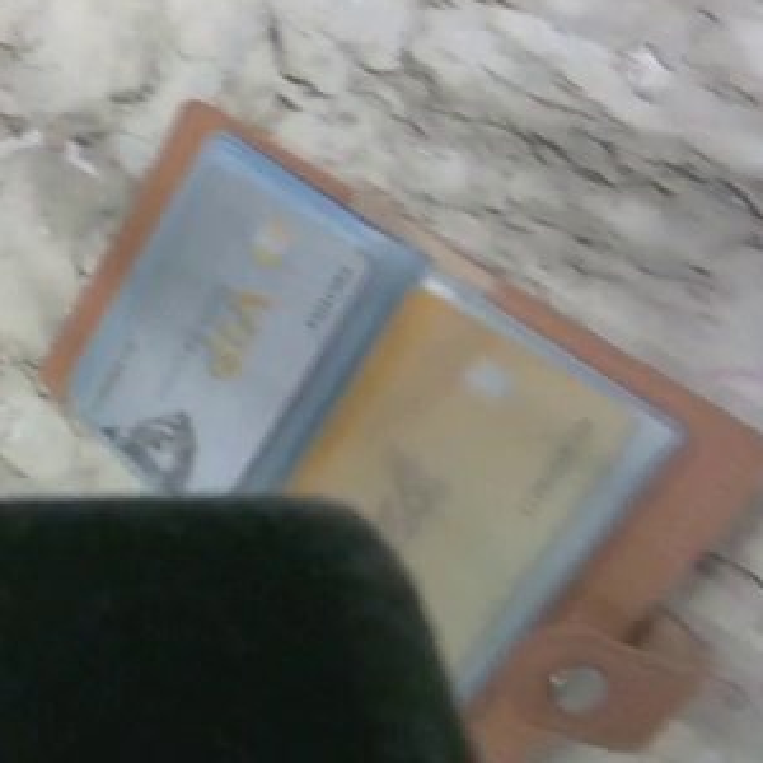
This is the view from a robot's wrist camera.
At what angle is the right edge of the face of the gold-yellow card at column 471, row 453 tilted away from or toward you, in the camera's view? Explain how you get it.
Normal (right, down, forward): x=-0.49, y=-0.04, z=-0.87
Result: toward by 26 deg
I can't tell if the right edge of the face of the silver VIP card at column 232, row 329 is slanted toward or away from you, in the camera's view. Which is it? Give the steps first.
Normal (right, down, forward): x=-0.45, y=0.00, z=-0.90
Result: toward
